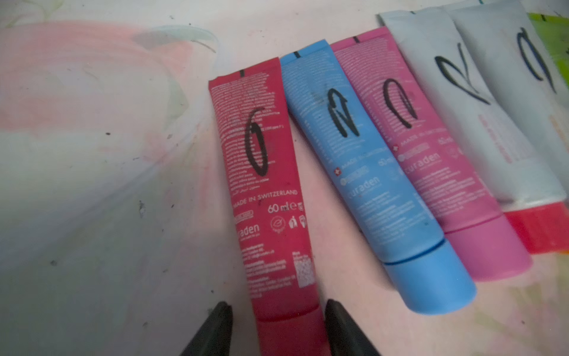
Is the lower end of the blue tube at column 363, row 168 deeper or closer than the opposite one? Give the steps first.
Ends: lower column 448, row 312; upper column 291, row 48
Axis, upper to lower (right, down, forward): (0.40, 0.84, -0.36)
Result: closer
